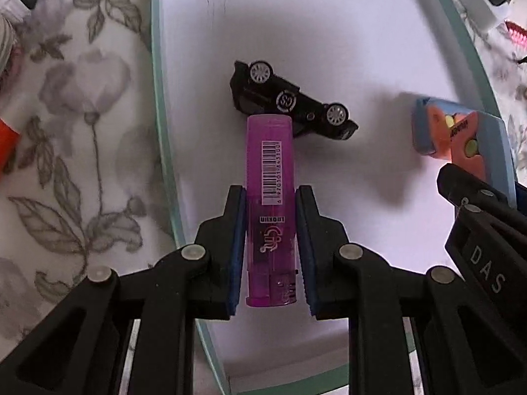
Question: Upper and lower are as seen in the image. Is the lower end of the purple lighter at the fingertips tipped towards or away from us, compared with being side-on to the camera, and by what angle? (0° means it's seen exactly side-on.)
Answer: 2° towards

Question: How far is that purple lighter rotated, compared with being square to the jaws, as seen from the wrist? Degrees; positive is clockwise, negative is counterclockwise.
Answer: -1

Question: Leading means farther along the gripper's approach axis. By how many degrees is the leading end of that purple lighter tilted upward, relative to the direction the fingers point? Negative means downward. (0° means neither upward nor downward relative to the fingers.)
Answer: 55

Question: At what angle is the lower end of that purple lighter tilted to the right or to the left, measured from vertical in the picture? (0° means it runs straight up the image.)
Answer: 1° right

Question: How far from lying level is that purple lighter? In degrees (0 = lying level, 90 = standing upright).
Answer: 2°

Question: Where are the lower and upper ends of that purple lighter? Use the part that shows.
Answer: 272,307 and 270,114

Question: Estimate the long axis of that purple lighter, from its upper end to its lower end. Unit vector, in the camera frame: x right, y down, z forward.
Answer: x=0.01, y=1.00, z=-0.08

